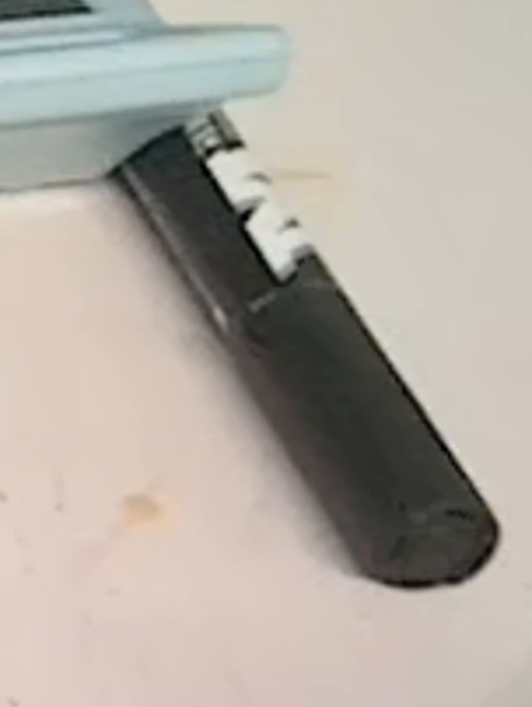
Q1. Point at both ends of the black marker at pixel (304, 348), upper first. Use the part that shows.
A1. (164, 127) and (454, 584)

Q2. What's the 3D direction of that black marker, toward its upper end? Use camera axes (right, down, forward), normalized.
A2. x=-0.40, y=-0.68, z=0.61

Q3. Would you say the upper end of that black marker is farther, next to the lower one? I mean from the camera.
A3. yes

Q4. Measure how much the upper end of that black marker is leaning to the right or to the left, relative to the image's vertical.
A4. 32 degrees to the left

